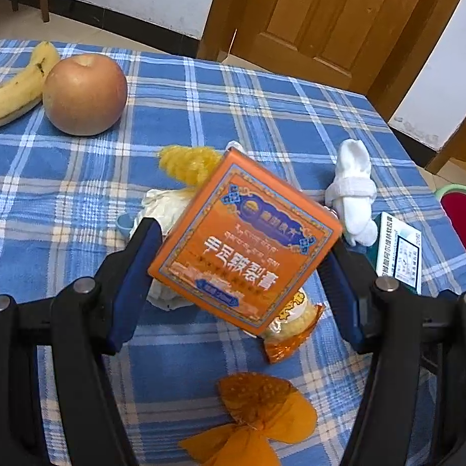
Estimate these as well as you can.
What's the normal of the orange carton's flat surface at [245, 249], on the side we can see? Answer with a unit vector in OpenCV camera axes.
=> (0.03, 0.24, -0.97)
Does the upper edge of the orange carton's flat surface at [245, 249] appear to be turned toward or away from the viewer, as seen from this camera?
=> Toward.
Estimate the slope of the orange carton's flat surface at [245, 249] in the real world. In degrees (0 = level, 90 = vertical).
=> 48 deg.
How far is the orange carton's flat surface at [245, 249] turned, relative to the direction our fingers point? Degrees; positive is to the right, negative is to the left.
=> 2
